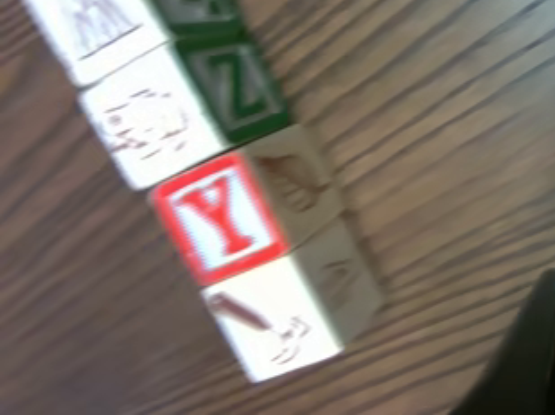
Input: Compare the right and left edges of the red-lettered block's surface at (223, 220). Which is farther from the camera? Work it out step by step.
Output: Normal (right, down, forward): x=-0.53, y=0.34, z=-0.77
Result: The left edge
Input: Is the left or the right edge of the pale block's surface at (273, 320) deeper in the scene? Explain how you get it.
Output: Normal (right, down, forward): x=-0.52, y=0.35, z=-0.78
Result: The left edge
